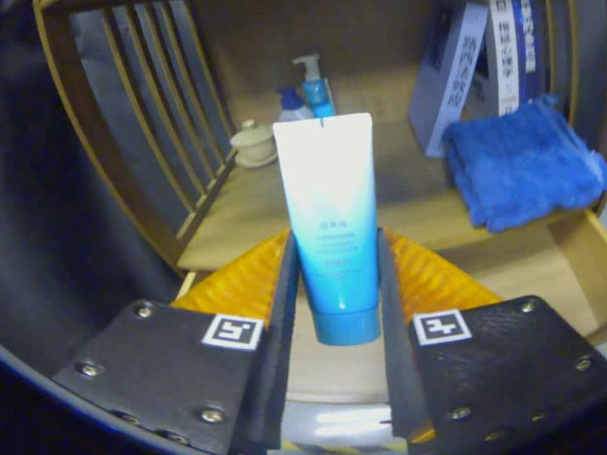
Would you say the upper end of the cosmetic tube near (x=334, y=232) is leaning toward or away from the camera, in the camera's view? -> toward
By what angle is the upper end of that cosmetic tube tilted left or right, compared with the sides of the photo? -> left by 7°
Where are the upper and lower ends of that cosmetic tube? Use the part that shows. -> (x=321, y=116) and (x=349, y=345)
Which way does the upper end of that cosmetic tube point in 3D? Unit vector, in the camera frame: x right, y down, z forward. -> [-0.11, -0.93, -0.35]
